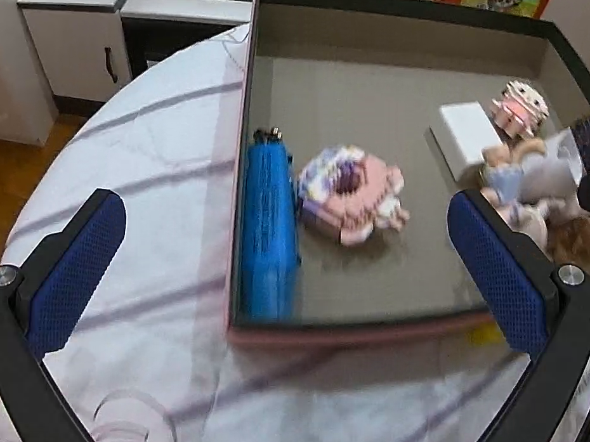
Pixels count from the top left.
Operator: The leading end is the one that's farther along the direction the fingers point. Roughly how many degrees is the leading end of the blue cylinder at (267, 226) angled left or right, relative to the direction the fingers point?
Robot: left by 1°
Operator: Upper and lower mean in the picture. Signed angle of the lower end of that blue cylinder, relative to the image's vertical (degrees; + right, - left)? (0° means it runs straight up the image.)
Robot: 0
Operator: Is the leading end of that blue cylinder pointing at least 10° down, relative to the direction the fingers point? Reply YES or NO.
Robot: NO
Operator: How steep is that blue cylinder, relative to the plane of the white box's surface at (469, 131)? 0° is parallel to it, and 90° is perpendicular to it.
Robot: 1°
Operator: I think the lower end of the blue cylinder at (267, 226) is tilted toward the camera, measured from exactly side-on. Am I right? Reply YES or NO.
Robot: YES
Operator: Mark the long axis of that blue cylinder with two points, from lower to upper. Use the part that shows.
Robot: (268, 322) and (268, 128)
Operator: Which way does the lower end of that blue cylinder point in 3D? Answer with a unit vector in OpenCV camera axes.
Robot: (0.04, 0.89, -0.44)
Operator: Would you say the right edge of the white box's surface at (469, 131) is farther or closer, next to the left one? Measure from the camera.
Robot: farther
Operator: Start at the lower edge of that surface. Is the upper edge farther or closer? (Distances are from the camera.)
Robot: farther
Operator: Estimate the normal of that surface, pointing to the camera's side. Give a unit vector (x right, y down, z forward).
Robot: (0.11, -0.43, -0.90)
